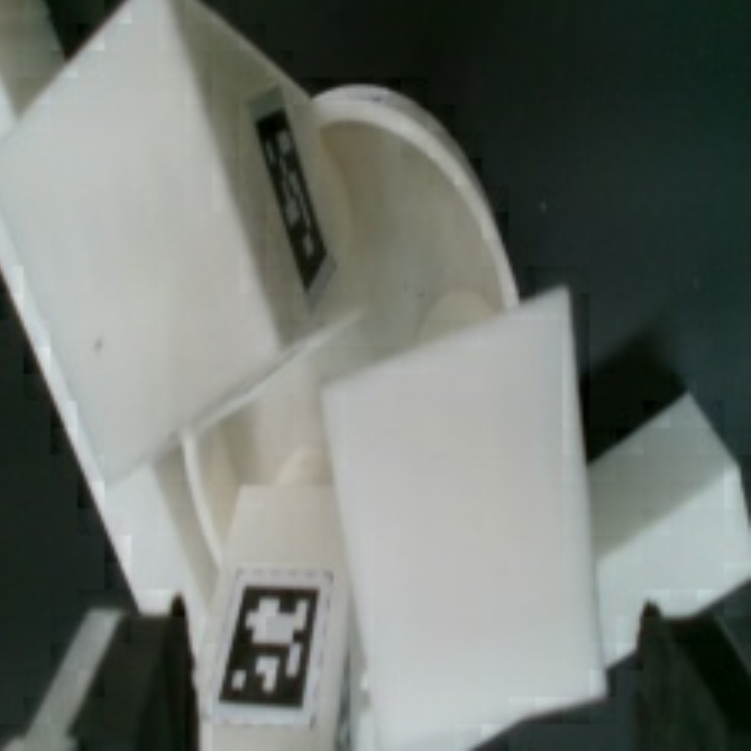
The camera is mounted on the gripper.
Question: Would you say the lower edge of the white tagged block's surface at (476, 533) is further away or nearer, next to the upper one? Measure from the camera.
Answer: further away

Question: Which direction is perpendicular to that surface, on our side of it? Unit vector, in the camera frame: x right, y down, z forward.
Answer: [-0.11, 0.31, -0.94]

